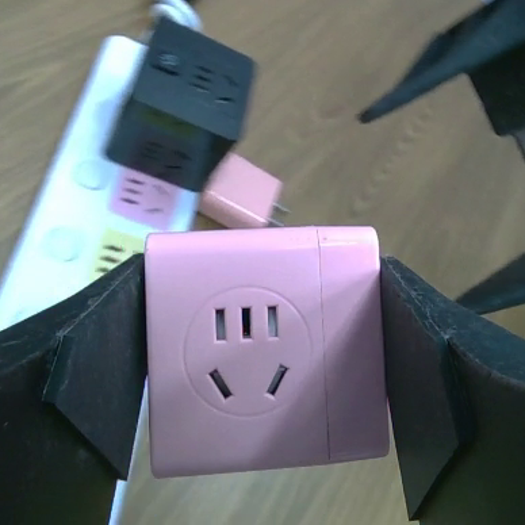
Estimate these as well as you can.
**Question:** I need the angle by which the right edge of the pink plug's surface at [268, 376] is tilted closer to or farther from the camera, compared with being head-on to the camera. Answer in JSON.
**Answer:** {"direction": "farther", "degrees": 3}

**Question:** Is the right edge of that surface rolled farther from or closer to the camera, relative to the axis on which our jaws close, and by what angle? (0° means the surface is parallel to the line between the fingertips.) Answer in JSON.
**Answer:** {"direction": "farther", "degrees": 6}

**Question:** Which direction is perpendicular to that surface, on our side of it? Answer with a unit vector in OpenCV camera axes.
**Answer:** x=0.05, y=-0.08, z=-1.00

